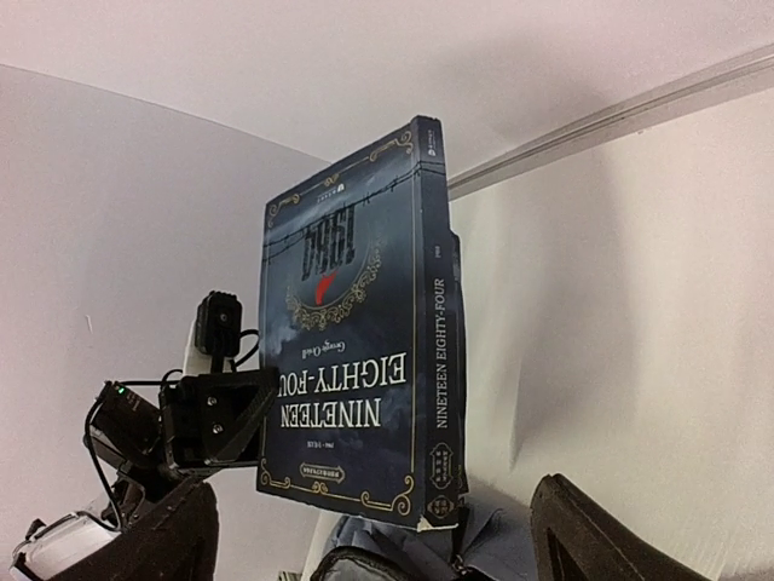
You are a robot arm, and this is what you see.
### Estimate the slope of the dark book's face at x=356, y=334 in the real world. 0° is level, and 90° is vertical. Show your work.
Normal (right, down, forward): (-0.67, -0.24, -0.70)
Up: (-0.89, -0.29, -0.34)
Result: 25°

